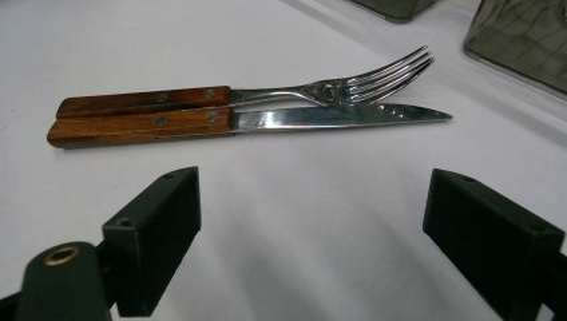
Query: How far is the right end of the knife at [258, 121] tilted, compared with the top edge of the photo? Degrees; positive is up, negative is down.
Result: 3
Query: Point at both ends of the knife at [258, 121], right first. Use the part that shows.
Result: [451, 111] and [46, 134]
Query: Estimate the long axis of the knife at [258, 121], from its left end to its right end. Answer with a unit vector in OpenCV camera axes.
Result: [1.00, -0.05, -0.02]
